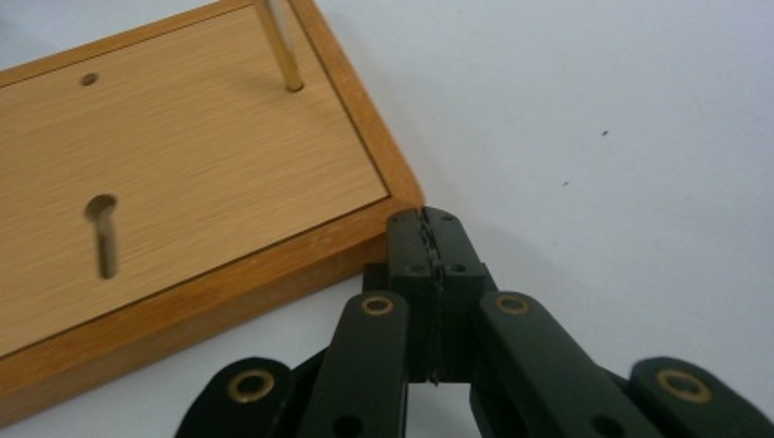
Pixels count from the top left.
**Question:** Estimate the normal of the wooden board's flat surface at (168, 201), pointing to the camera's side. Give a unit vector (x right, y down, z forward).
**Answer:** [-0.03, -0.43, -0.90]

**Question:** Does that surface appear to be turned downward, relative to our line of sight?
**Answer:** No.

